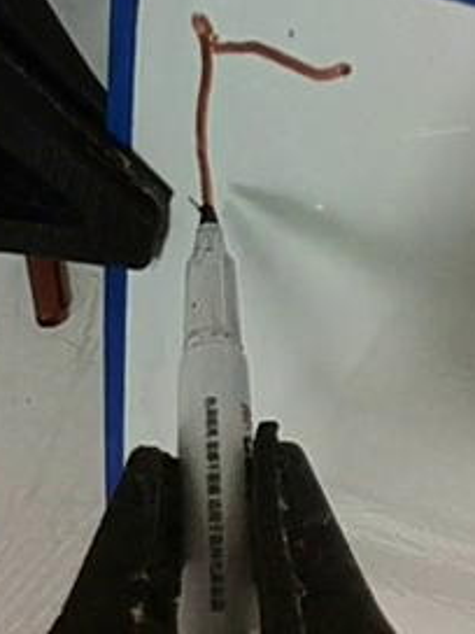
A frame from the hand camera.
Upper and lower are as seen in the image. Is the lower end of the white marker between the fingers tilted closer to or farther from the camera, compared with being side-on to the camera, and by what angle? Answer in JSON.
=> {"direction": "closer", "degrees": 45}
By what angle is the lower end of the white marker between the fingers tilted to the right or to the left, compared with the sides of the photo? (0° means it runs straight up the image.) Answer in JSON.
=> {"direction": "right", "degrees": 1}
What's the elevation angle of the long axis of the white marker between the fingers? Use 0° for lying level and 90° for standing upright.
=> 28°
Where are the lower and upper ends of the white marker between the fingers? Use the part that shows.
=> (217, 633) and (211, 208)
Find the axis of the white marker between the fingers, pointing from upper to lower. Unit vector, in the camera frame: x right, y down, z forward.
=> (0.03, 0.66, -0.75)
